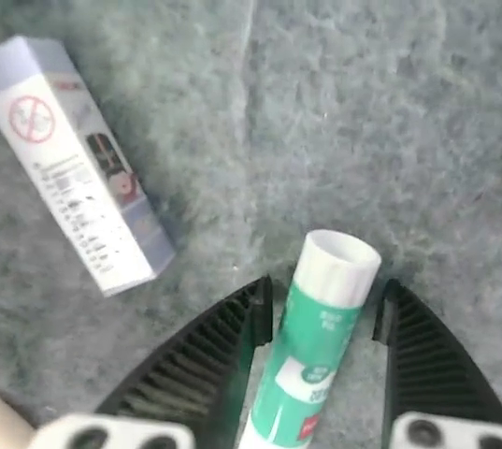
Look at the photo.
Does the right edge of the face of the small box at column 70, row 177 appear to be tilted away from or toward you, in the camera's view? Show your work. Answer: Normal (right, down, forward): x=-0.11, y=0.26, z=-0.96
Result: toward me
